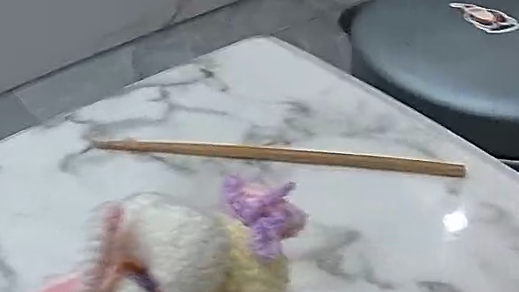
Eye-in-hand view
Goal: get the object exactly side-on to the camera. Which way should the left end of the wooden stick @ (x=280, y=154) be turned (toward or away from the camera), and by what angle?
turn it 9 degrees toward the camera
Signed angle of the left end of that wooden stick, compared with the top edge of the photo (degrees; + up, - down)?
4
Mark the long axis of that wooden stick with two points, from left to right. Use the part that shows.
(x=92, y=143) and (x=466, y=169)
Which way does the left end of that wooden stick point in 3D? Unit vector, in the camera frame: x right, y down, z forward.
x=-0.98, y=-0.06, z=0.17
